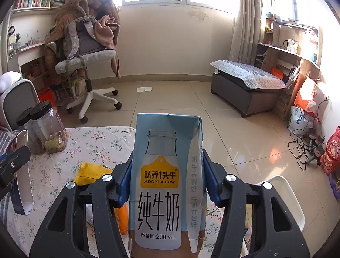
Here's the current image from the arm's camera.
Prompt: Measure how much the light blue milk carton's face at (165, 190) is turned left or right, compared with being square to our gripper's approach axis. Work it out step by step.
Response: Normal (right, down, forward): x=0.08, y=-0.41, z=-0.91
Fingers: x=0.00, y=-0.32, z=0.95
Result: 6 degrees right.

